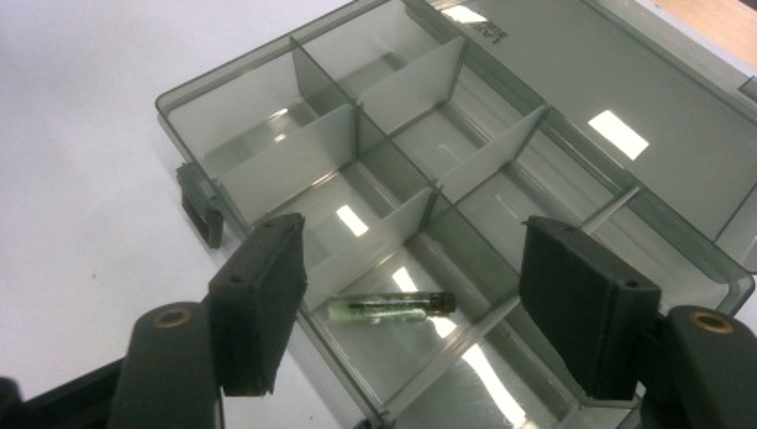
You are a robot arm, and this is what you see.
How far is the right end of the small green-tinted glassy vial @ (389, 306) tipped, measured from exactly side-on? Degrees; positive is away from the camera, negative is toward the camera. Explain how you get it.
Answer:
Ends: right (456, 302); left (323, 310)
Axis, left to right (right, down, forward): x=1.00, y=-0.04, z=0.06
Result: 4
